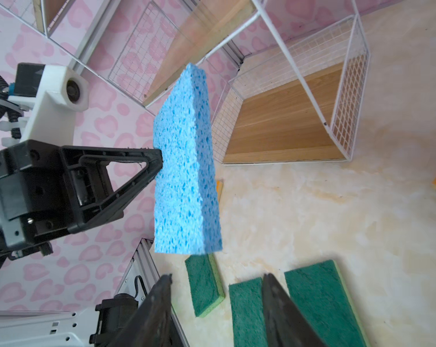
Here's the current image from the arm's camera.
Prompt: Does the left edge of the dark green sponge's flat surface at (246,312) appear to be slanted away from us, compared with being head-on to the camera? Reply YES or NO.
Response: YES

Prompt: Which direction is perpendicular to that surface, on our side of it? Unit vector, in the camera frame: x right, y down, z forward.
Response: [-0.70, -0.40, -0.59]

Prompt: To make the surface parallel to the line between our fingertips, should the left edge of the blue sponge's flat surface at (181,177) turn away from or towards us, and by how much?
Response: Turn it towards us by 55°.

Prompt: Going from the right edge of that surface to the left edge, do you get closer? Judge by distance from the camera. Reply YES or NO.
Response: NO

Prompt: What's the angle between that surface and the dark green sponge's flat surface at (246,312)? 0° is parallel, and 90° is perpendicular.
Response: 19°.

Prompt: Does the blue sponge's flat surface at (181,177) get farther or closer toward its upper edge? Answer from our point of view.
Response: Farther.

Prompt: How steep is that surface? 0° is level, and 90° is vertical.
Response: 19°.

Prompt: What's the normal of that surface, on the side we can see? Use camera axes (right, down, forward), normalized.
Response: [-0.80, -0.09, -0.59]

